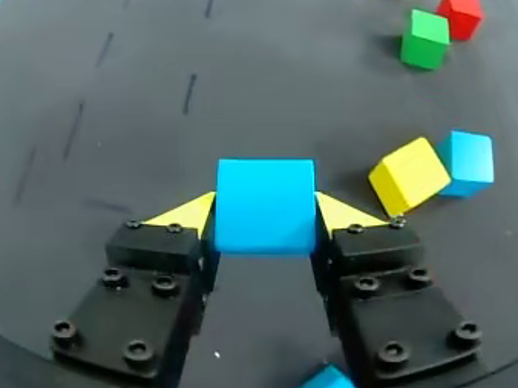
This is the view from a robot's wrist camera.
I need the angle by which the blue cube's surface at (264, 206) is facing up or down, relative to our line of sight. up by 22 degrees
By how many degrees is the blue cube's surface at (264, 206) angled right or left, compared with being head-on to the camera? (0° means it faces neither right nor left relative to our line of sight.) right by 1 degree
